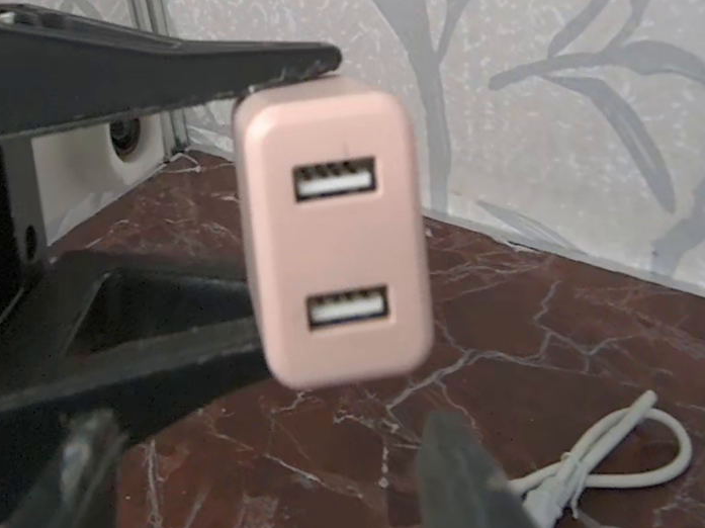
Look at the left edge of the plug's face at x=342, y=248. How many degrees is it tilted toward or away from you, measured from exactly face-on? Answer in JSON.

{"direction": "toward", "degrees": 8}

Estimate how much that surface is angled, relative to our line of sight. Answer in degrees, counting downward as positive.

19

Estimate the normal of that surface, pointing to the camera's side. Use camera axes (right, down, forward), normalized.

[0.15, 0.34, -0.93]

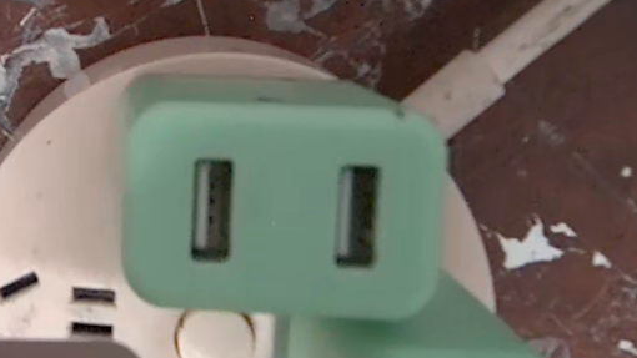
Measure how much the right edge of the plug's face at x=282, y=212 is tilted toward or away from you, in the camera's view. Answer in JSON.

{"direction": "away", "degrees": 12}

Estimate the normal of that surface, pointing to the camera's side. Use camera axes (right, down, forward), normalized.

[0.24, 0.21, -0.95]

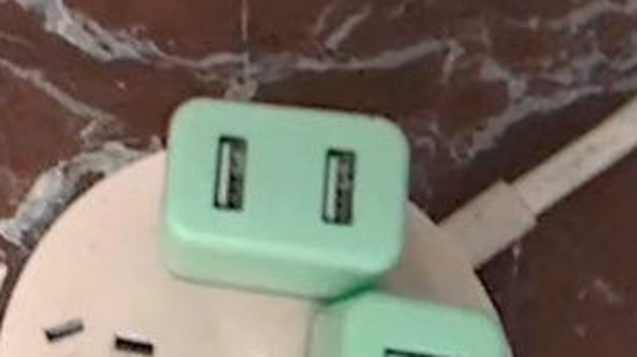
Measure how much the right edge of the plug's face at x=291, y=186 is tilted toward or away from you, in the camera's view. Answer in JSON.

{"direction": "away", "degrees": 5}

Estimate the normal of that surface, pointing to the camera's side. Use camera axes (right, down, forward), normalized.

[0.10, -0.20, -0.98]

